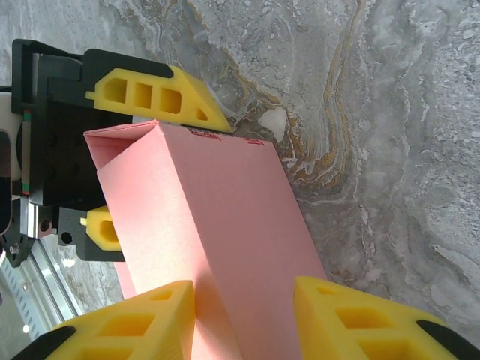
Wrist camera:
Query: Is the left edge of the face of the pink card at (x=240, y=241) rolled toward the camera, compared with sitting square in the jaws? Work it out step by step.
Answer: Normal (right, down, forward): (0.78, -0.41, -0.47)
Line between the fingertips: (1.00, -0.02, -0.01)
Result: Yes
